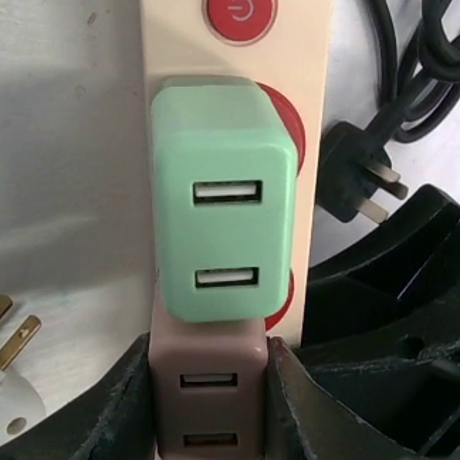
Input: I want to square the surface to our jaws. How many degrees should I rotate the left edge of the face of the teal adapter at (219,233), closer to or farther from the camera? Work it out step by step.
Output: Normal (right, down, forward): (0.07, 0.49, -0.87)
Line between the fingertips: (1.00, 0.00, -0.01)
Result: Turn it farther from the camera by 5°
